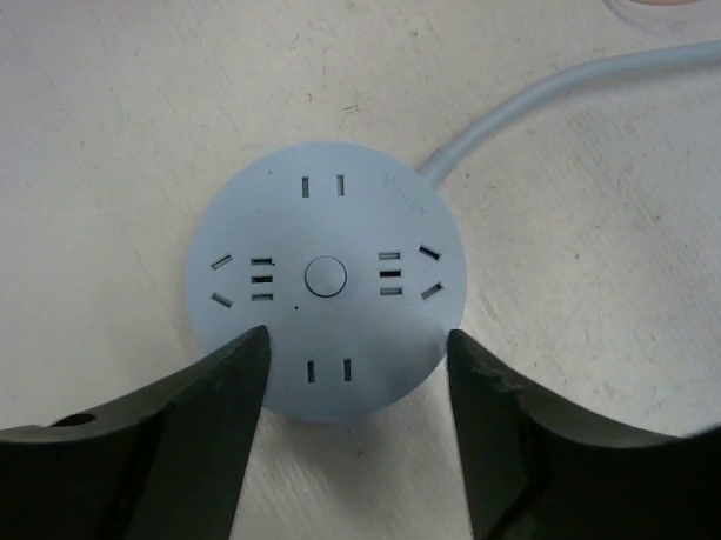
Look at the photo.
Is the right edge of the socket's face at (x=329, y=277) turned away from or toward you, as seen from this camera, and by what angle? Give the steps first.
Normal (right, down, forward): (-0.03, -0.15, -0.99)
Result: 5° toward

